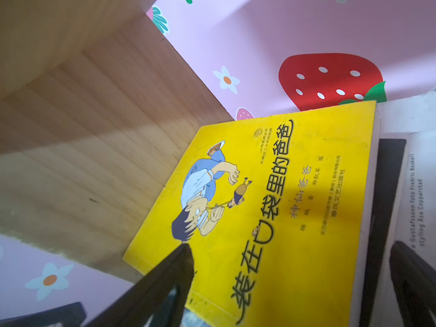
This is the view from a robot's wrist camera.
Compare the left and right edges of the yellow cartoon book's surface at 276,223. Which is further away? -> the left edge
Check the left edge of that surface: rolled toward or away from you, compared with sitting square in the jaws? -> away from me
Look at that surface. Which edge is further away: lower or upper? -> the upper edge
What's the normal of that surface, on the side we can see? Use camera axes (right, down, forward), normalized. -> [-0.68, -0.51, -0.53]
